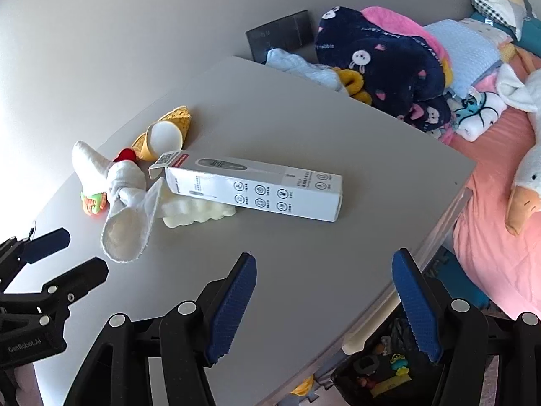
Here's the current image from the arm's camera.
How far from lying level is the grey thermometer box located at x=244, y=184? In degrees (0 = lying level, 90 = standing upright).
13 deg

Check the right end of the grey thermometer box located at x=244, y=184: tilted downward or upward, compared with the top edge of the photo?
down

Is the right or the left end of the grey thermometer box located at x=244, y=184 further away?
left

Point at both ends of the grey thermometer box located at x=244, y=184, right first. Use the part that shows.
x=341, y=201 and x=149, y=166

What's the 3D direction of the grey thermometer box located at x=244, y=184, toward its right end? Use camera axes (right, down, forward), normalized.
(0.97, 0.17, -0.18)

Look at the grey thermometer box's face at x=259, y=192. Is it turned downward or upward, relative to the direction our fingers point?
down

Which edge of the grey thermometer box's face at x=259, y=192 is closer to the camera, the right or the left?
right

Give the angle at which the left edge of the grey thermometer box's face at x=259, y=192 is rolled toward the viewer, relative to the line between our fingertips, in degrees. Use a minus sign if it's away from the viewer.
-4

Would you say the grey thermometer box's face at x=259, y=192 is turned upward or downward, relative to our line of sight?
down

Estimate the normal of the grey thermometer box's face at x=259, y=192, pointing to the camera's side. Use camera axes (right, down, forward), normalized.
(-0.25, 0.57, -0.79)

